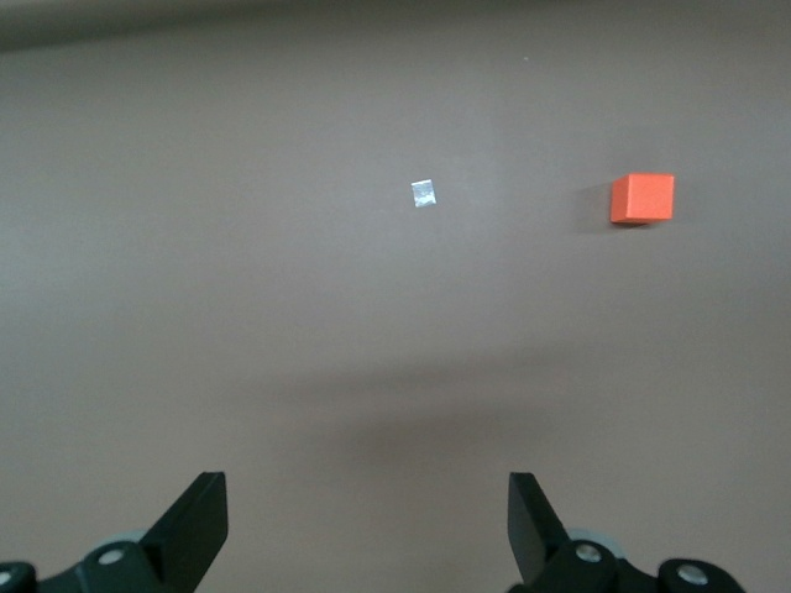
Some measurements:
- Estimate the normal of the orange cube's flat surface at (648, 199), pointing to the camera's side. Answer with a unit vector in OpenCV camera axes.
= [-0.05, 0.08, -1.00]
